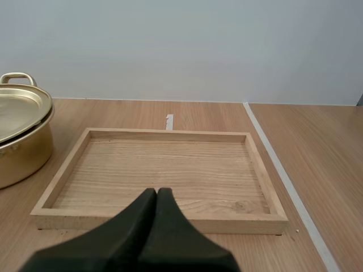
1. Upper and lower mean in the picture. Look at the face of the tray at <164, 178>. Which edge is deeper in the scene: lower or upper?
the upper edge
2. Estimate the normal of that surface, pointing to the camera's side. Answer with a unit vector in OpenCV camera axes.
[0.03, -0.81, -0.58]
